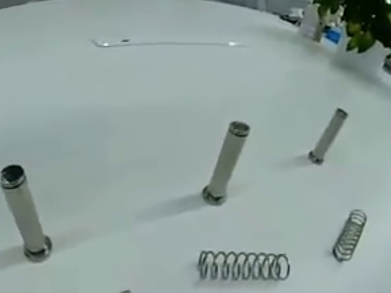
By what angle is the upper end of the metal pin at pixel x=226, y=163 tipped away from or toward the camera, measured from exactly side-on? 38 deg toward
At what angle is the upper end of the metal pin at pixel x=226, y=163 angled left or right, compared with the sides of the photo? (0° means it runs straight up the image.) 20 deg right
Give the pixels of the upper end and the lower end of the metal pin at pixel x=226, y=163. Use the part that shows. x=241, y=121 and x=211, y=204
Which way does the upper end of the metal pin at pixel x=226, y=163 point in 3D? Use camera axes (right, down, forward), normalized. [0.20, -0.78, -0.59]
